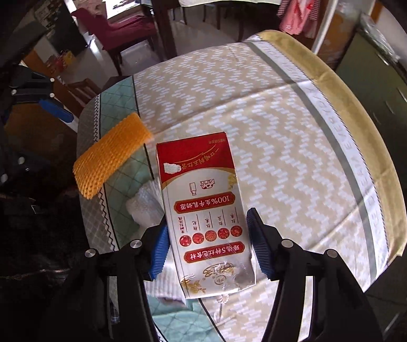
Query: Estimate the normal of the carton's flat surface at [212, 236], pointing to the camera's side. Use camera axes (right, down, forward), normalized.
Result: (0.01, -0.26, -0.97)
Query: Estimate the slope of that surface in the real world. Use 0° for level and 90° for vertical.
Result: 6 degrees
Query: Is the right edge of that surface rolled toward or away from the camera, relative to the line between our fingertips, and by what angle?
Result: 2 degrees away
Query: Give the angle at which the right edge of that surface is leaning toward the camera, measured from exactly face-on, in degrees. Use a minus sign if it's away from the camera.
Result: -4
